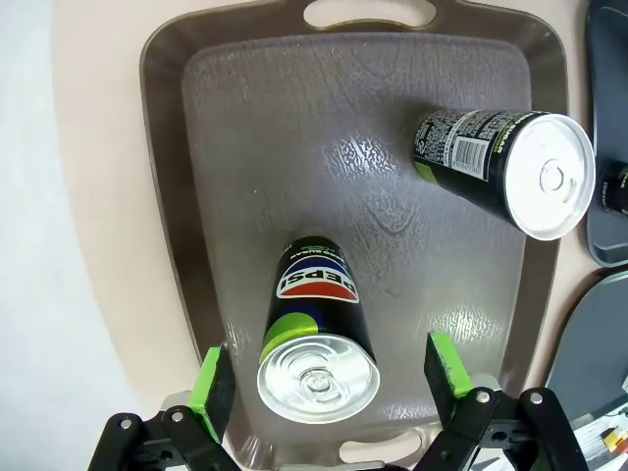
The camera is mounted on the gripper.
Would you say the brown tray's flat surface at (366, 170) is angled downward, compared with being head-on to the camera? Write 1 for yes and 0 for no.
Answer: 1
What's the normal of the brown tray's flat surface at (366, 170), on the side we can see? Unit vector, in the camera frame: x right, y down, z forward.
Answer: (0.06, 0.33, -0.94)
